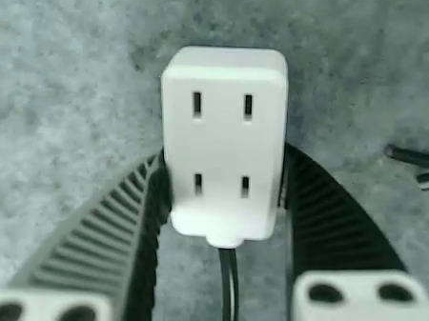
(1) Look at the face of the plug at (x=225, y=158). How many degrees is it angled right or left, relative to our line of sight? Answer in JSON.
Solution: {"direction": "left", "degrees": 8}
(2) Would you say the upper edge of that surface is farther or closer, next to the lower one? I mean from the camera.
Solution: closer
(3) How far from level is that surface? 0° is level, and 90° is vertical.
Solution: 10°
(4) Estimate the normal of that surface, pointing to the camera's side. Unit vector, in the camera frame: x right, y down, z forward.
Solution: x=-0.14, y=0.56, z=-0.82
